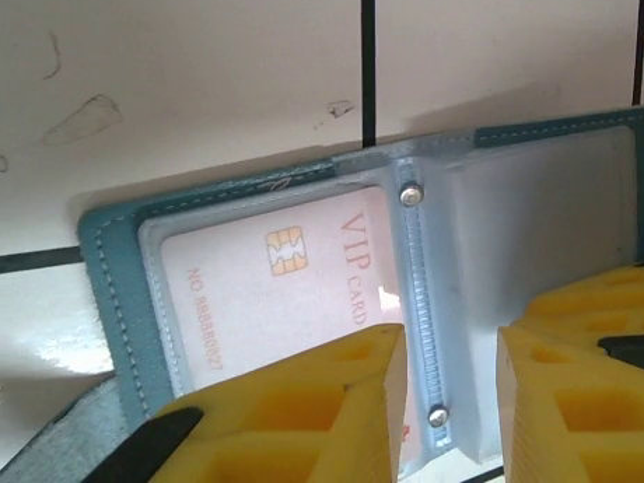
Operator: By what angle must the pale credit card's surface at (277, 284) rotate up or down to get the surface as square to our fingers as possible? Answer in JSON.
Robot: {"turn": "down", "degrees": 18}
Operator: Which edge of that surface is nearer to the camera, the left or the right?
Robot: The left edge
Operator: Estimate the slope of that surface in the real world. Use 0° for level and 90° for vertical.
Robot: 3 degrees
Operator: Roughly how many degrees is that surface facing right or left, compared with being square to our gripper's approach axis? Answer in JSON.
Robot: {"direction": "right", "degrees": 28}
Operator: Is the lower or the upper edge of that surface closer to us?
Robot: The upper edge
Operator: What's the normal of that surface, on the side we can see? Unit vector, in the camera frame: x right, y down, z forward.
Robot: (0.24, 0.28, -0.93)
